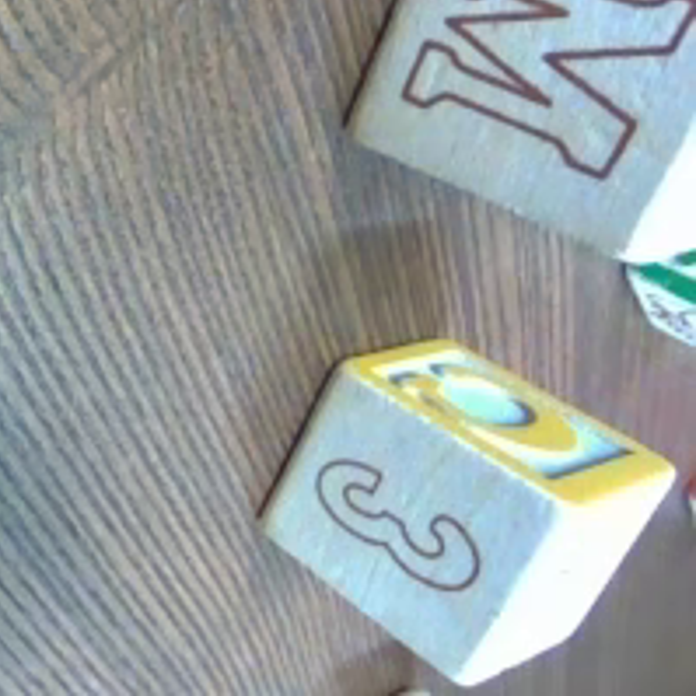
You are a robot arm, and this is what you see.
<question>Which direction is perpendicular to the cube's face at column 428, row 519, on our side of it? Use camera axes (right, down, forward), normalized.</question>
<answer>[-0.47, 0.13, -0.87]</answer>
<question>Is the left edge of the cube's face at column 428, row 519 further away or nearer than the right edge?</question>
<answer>further away</answer>
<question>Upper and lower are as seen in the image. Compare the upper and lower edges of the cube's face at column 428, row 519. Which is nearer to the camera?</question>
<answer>upper</answer>
